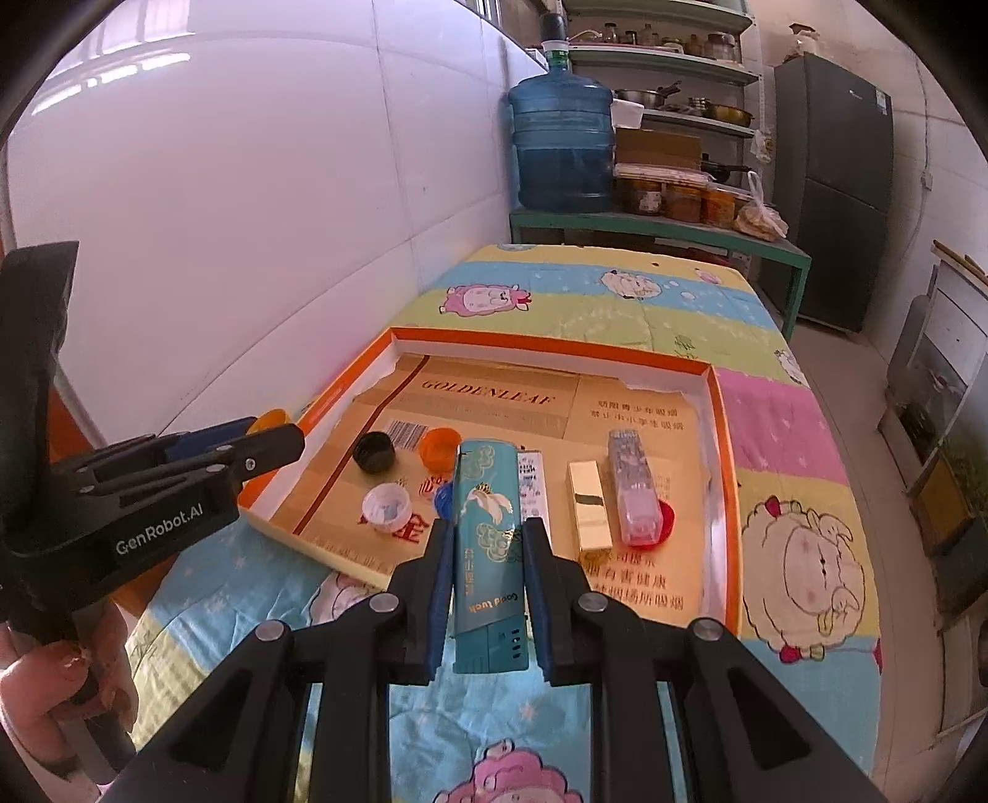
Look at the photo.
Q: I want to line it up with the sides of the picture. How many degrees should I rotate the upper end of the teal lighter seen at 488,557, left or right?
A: 0°
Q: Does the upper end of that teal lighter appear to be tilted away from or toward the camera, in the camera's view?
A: away from the camera
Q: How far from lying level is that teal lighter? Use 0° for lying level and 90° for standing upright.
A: 13°
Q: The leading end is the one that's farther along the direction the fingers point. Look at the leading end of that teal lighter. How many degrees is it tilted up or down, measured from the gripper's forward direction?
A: up by 41°
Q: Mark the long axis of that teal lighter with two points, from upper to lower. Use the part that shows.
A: 488,439 and 487,673
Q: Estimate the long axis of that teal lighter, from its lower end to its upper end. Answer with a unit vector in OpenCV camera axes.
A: [0.00, -0.78, 0.62]
